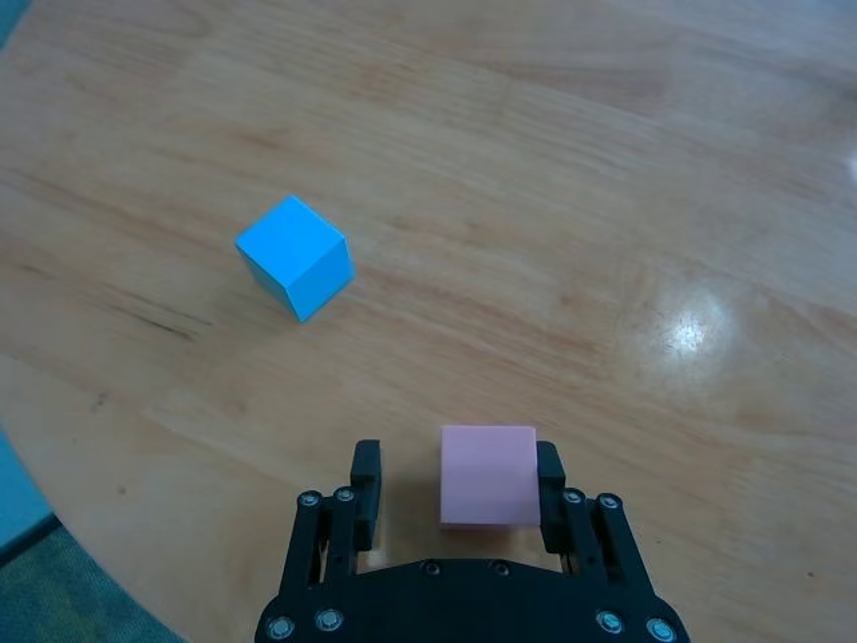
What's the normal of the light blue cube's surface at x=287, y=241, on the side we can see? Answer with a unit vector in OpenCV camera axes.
[0.02, -0.40, -0.92]
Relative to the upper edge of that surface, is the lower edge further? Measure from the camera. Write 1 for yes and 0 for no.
0
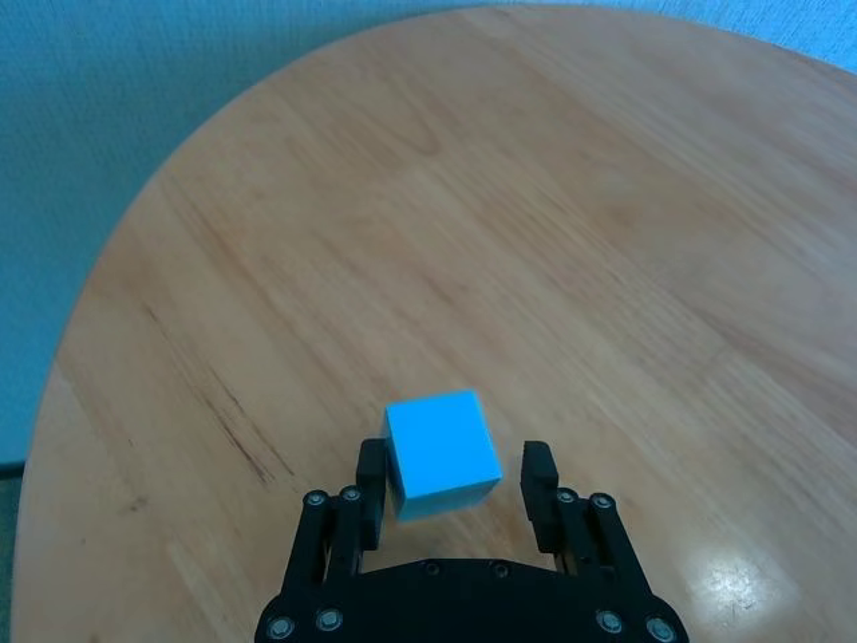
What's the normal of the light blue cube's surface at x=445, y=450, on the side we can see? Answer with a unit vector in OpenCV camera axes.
[0.11, -0.54, -0.83]
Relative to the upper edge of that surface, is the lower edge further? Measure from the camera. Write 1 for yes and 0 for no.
0
